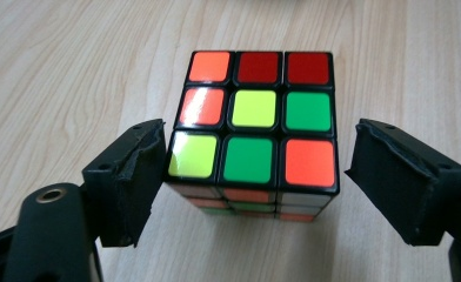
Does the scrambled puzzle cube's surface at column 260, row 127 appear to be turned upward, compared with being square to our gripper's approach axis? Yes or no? Yes
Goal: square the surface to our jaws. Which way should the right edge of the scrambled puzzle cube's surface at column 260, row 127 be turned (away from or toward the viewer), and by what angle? Turn it 8 degrees away from the viewer
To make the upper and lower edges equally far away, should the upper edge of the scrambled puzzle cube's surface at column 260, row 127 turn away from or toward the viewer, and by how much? Turn it 25 degrees toward the viewer
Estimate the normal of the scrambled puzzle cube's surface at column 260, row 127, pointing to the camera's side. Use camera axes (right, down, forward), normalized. x=-0.18, y=-0.37, z=-0.91
